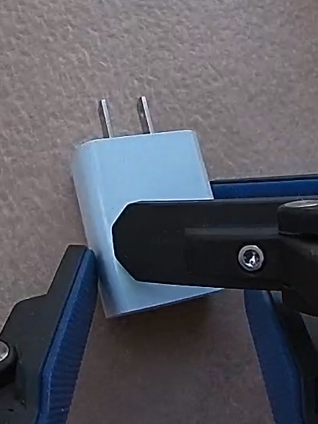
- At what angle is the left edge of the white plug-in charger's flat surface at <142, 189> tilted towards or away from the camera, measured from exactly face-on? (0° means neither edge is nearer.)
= 12 degrees towards the camera
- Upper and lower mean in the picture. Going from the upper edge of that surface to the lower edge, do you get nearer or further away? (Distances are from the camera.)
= nearer
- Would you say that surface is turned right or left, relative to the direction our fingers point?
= right
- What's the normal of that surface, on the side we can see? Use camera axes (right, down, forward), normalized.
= [0.23, -0.24, -0.94]
